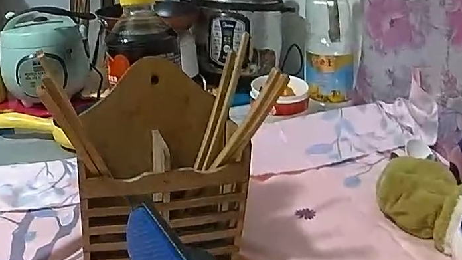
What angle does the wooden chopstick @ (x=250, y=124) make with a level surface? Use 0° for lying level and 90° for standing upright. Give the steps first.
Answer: Ends: lower (x=214, y=173); upper (x=283, y=73)
Axis, upper to lower (right, down, forward): [-0.52, 0.69, 0.50]
Up: [0.02, -0.94, -0.34]
Result: 56°
